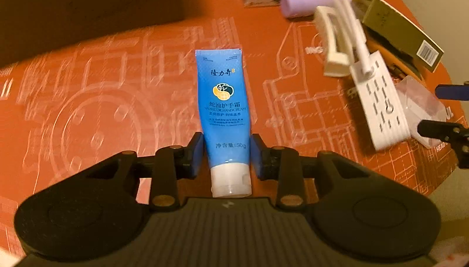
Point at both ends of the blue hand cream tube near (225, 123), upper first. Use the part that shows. (219, 47) and (232, 198)
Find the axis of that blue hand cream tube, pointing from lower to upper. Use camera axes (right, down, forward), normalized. (-0.09, -0.96, 0.26)
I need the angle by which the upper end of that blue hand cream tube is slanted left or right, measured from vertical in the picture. Left by 5 degrees.
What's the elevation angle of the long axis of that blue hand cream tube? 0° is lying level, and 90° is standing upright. 0 degrees.
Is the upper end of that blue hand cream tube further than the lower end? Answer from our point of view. Yes.
